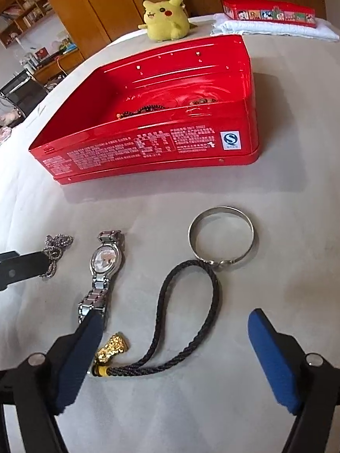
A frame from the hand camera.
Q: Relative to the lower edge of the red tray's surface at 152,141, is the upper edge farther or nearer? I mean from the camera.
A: Nearer.
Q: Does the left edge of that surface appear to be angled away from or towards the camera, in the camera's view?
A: Away from the camera.
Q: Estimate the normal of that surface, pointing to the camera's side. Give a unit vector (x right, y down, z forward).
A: (-0.19, 0.85, -0.49)
